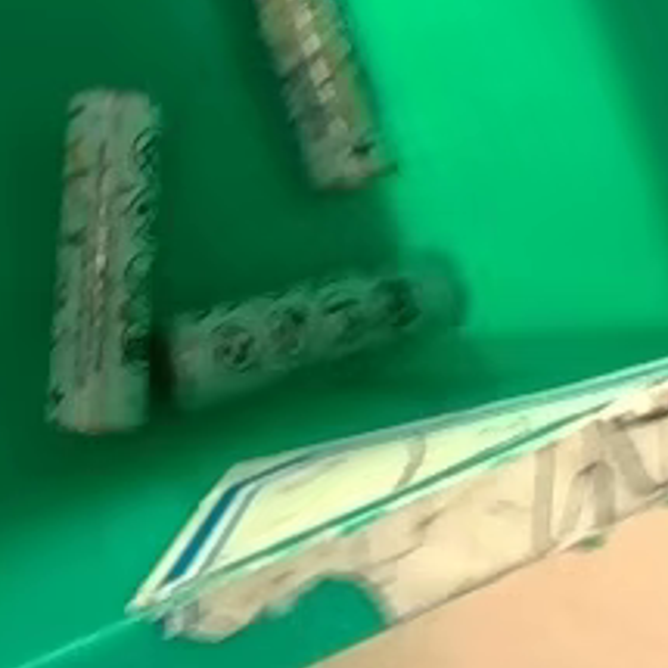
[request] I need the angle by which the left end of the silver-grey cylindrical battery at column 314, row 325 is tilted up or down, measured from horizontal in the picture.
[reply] down by 16°
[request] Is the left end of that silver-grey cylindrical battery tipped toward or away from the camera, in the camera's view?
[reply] toward
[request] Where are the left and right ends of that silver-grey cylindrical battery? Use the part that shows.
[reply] column 166, row 366 and column 463, row 284
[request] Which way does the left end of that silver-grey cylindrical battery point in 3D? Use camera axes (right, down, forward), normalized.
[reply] [-0.84, 0.24, -0.48]
